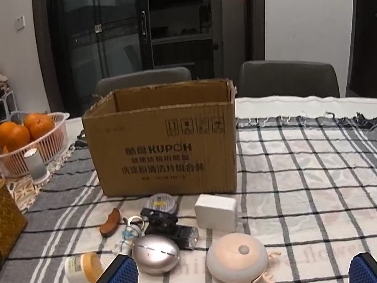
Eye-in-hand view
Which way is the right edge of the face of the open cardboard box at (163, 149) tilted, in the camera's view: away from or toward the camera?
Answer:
toward
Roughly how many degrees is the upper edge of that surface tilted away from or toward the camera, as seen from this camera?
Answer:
30° toward
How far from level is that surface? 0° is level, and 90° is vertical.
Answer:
89°
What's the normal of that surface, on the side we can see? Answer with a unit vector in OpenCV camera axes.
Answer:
x=-0.13, y=0.46, z=-0.88
